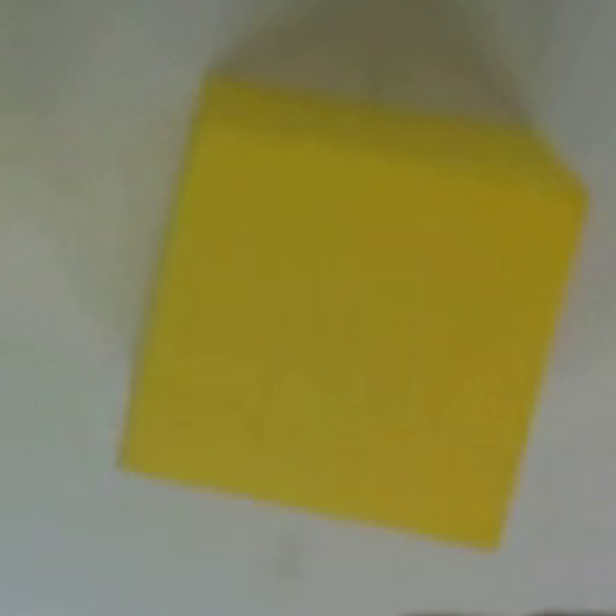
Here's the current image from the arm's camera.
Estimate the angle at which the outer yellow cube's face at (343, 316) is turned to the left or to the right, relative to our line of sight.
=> 5 deg right
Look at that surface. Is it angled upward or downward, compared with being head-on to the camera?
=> down
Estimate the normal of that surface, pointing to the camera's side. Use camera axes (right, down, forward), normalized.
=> [0.07, 0.25, -0.97]
